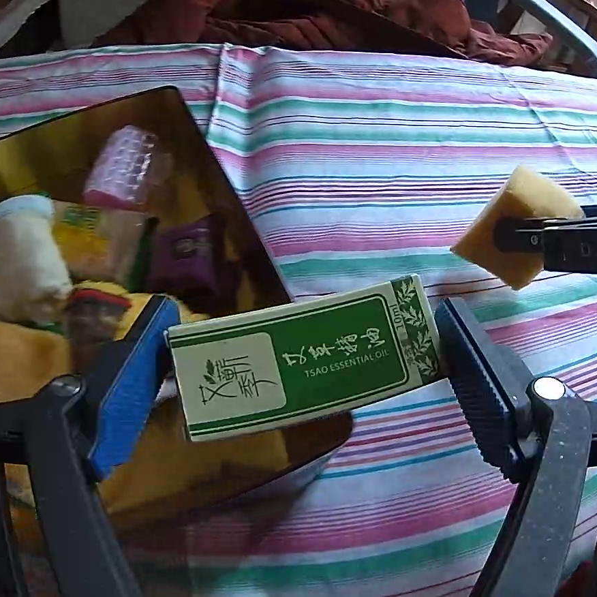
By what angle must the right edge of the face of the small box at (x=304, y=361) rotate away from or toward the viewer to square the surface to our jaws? turn it 3 degrees toward the viewer
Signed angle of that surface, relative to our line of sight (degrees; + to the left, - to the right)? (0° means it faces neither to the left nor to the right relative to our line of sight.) -4
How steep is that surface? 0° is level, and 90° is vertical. 17 degrees
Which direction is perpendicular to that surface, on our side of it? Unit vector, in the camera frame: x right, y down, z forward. (0.05, -0.23, -0.97)
